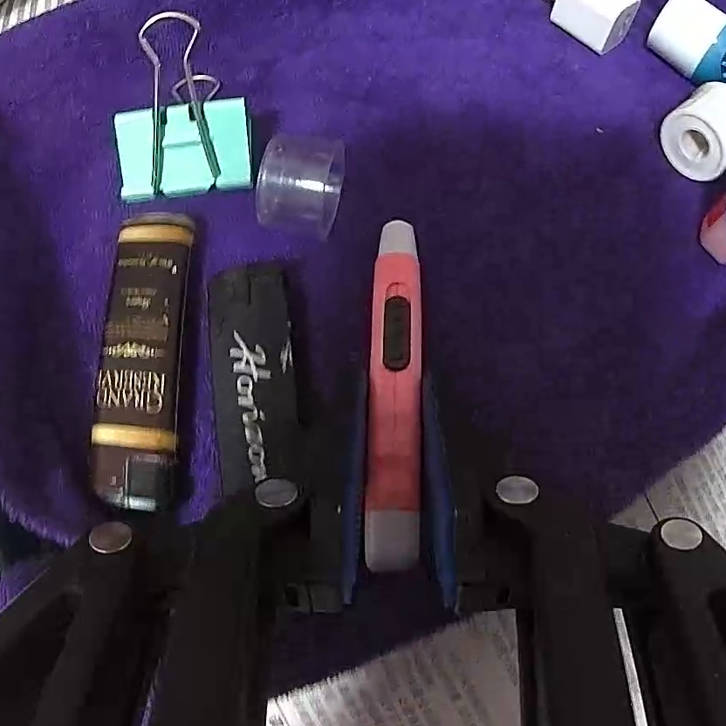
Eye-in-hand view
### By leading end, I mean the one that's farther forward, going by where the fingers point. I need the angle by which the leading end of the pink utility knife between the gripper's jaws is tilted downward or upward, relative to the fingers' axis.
upward by 43°

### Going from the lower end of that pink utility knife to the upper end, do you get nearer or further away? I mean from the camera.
further away

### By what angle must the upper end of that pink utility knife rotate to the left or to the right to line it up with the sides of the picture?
turn it to the left by 2°

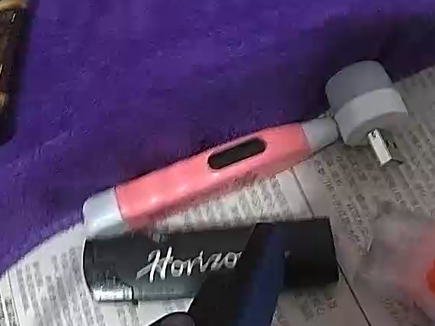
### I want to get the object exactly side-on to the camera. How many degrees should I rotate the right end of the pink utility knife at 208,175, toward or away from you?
0°

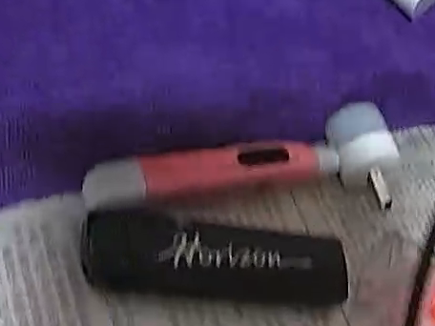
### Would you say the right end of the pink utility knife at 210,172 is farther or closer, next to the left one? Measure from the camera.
farther

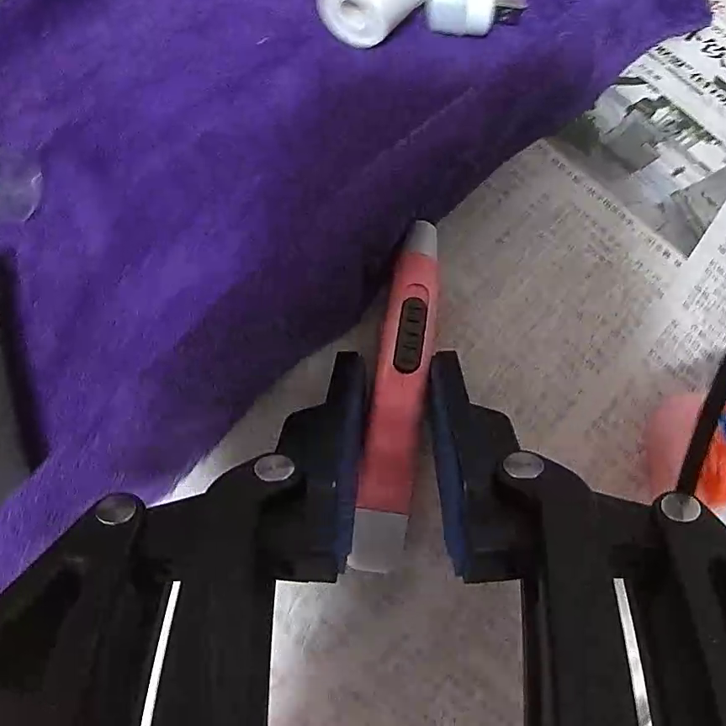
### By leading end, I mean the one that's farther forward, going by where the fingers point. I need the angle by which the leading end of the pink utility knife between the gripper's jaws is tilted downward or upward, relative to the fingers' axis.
upward by 46°

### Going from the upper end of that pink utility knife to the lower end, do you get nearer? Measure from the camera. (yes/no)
yes

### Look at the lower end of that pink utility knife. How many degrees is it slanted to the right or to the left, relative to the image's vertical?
to the left by 8°

